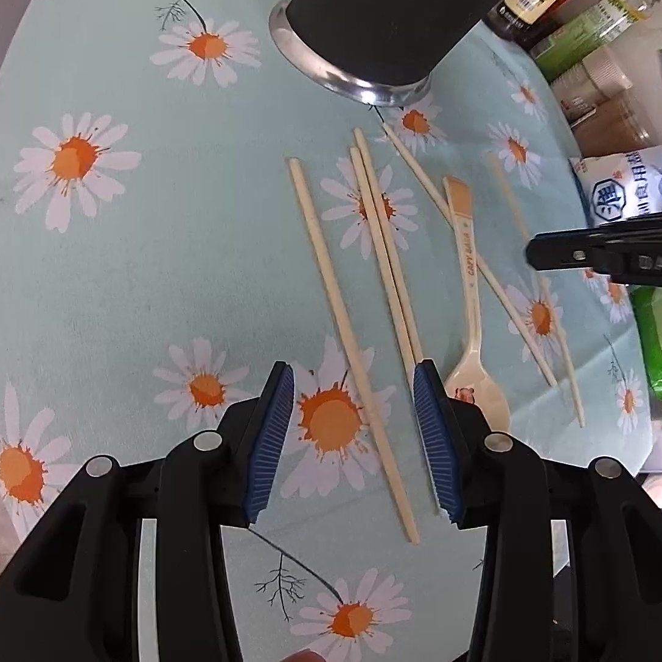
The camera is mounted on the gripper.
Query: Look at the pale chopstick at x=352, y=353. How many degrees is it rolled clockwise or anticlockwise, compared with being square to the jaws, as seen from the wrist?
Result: 19° anticlockwise
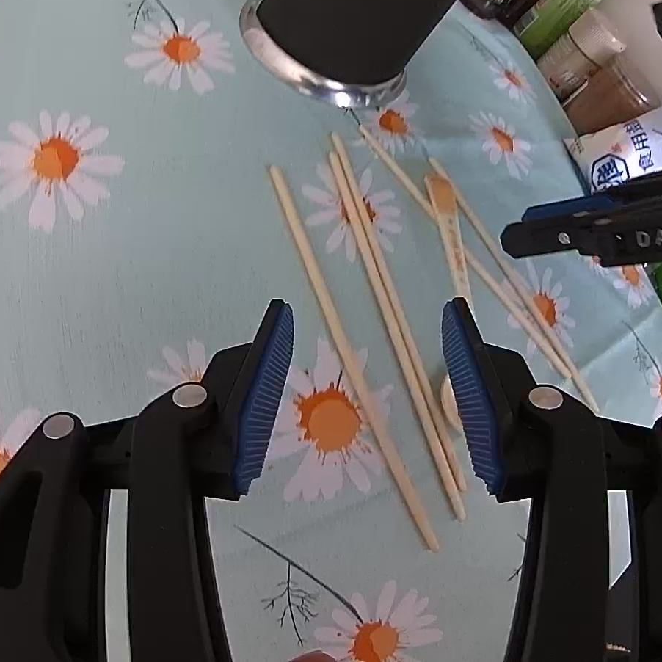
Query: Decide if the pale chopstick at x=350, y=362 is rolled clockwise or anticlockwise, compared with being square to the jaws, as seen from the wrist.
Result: anticlockwise
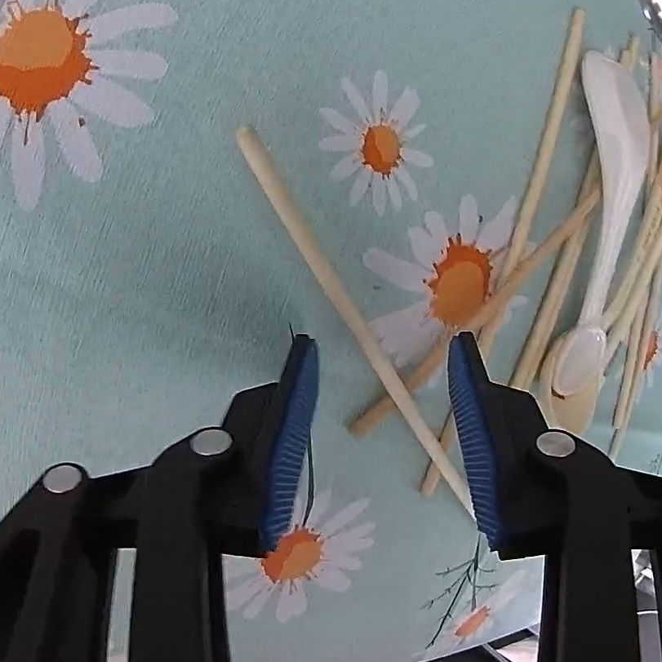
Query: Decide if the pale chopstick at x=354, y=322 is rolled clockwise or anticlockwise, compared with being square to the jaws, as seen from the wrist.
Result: anticlockwise
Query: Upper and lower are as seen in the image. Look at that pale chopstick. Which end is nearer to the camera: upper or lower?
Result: the upper end
